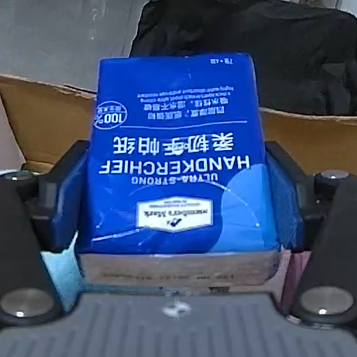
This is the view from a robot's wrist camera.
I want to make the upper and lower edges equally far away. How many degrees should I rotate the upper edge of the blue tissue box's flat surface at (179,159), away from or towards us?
turn it 34° towards us

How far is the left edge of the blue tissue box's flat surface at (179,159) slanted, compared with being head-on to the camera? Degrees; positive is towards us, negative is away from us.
-3

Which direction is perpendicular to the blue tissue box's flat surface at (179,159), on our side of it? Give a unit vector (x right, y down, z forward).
[-0.04, -0.53, -0.85]

